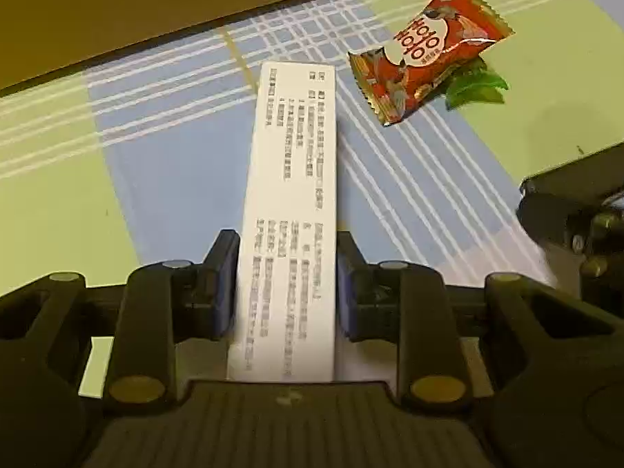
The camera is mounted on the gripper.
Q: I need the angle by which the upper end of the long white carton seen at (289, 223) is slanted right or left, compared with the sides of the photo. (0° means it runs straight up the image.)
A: Right by 2 degrees.
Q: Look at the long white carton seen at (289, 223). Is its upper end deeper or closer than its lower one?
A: Deeper.
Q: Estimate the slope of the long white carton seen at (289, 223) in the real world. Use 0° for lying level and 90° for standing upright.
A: 0 degrees.
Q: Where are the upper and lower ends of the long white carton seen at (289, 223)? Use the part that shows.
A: (293, 61) and (284, 383)
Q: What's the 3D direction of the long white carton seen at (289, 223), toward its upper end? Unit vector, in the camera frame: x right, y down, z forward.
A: [0.00, -0.91, 0.41]
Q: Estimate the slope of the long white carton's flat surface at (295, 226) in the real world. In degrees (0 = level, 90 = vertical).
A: 1 degree.
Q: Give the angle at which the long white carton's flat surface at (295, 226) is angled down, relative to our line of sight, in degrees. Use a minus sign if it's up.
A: -25
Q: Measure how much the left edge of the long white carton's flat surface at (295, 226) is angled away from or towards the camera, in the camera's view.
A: Towards by 4 degrees.
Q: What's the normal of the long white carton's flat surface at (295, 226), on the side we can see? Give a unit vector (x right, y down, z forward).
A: [0.09, -0.41, -0.91]
